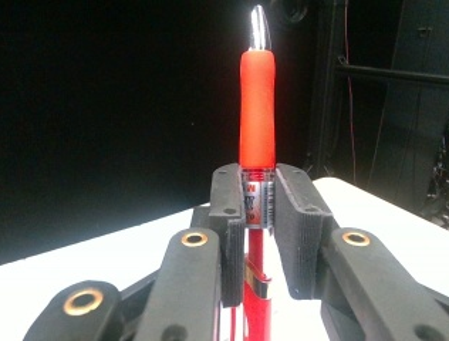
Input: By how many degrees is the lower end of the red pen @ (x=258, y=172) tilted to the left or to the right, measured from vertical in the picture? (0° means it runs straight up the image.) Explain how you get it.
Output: Ends: lower (x=257, y=340); upper (x=258, y=6)
Result: 0°
